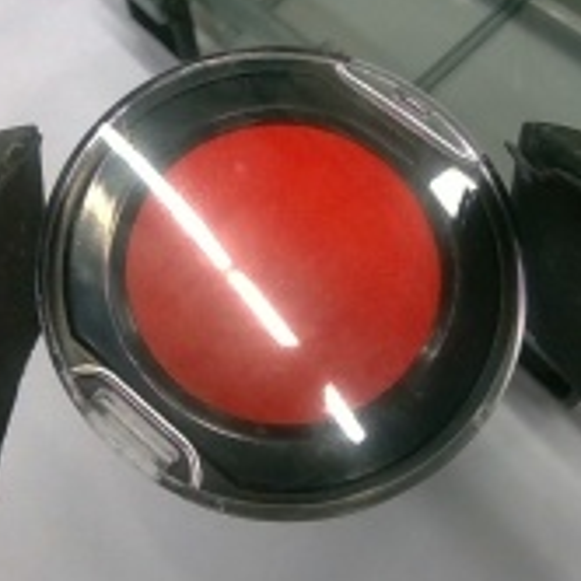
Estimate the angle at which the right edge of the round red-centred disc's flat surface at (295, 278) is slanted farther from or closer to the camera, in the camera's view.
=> 3° farther.
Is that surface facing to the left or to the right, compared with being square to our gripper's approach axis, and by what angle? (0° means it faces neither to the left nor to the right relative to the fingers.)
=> 4° left.
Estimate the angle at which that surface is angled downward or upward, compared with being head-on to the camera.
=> 15° up.
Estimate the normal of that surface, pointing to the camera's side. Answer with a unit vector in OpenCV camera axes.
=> (0.04, -0.24, -0.97)
